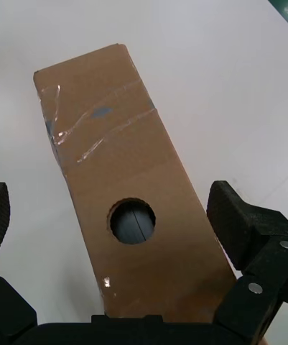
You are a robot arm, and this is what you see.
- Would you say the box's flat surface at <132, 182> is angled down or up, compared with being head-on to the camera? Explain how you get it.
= Normal (right, down, forward): x=0.07, y=-0.34, z=-0.94
Result: up
